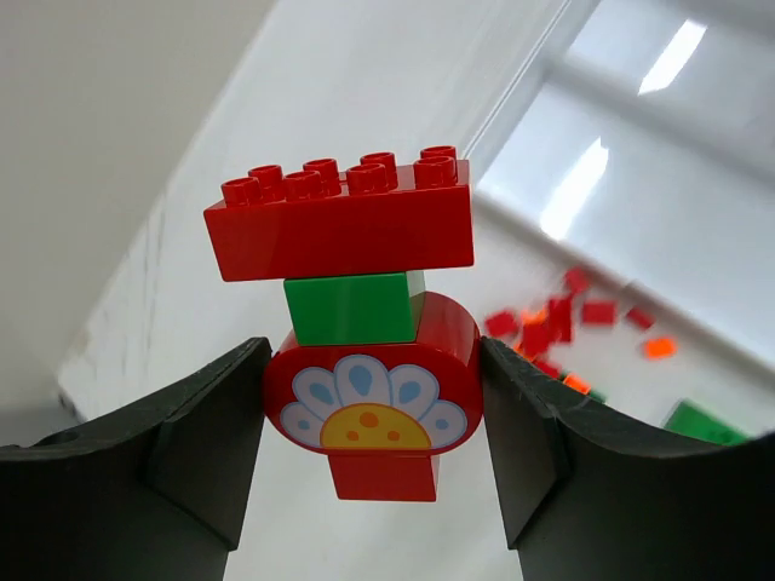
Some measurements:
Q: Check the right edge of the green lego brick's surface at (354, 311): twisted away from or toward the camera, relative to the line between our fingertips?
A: Toward
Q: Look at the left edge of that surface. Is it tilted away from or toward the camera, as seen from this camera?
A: Away
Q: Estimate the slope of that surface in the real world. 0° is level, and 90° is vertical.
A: 35 deg
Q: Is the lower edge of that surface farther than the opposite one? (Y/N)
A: Y
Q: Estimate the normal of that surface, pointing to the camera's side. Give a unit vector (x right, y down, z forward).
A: (-0.15, 0.46, -0.88)
